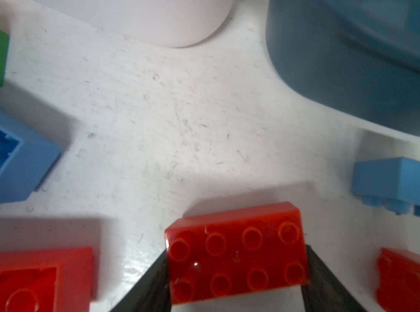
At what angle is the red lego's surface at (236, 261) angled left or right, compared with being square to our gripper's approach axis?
0 degrees
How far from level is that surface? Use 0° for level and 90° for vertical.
3 degrees
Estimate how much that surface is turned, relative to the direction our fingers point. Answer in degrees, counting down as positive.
-32
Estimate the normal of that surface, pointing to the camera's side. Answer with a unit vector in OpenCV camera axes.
(-0.15, -0.07, -0.99)
